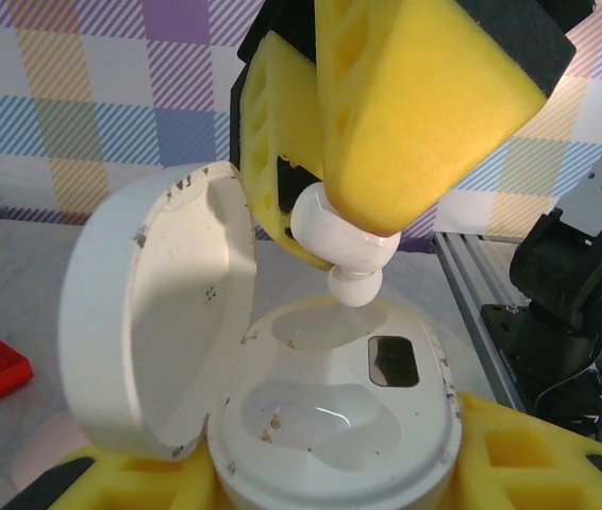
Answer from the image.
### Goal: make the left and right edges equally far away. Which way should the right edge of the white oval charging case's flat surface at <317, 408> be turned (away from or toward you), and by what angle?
turn it away from me by 4°

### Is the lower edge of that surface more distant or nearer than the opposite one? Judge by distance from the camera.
nearer

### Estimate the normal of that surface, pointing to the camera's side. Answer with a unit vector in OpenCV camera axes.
x=-0.06, y=-0.91, z=-0.41

